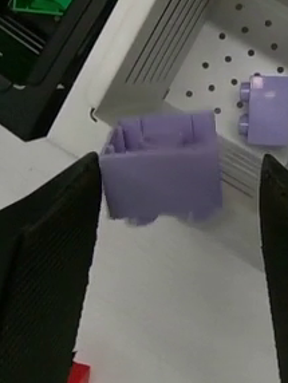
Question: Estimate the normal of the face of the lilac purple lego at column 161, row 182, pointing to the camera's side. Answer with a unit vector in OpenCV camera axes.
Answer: x=-0.18, y=0.44, z=-0.88

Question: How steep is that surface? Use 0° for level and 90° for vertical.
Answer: 14 degrees.

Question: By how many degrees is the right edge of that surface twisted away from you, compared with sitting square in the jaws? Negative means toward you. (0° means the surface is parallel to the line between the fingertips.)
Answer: -5

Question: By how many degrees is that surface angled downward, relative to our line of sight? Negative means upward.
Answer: 26

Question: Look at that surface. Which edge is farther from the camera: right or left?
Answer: Left.

